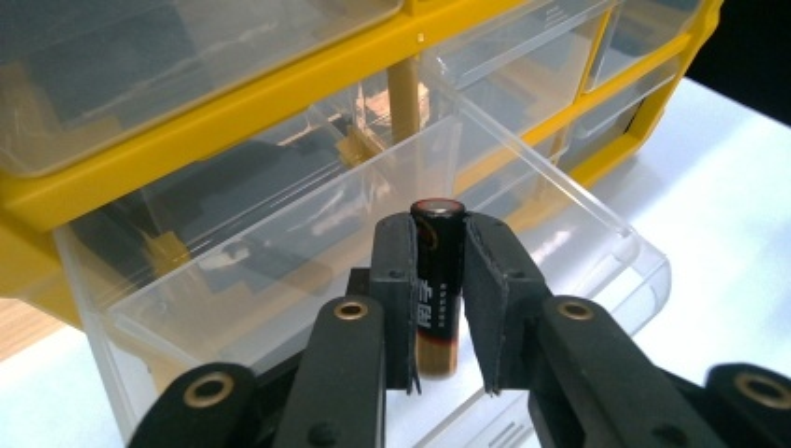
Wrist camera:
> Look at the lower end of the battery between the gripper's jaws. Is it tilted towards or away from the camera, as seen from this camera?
away from the camera
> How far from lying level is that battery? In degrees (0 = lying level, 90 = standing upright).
43 degrees
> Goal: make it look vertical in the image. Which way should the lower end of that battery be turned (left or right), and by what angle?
turn it right by 1 degree
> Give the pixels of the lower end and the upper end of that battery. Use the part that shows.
x=438, y=377 and x=441, y=198
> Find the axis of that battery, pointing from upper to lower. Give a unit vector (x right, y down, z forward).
[0.01, 0.99, 0.15]
